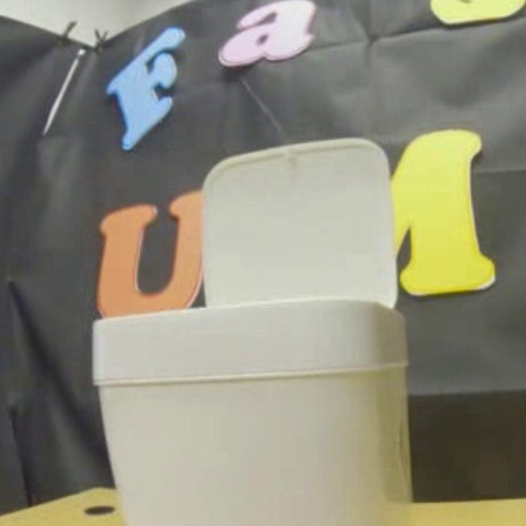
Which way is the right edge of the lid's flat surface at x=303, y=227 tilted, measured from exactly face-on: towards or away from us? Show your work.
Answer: Normal (right, down, forward): [-0.38, -0.23, -0.90]
Result: towards us
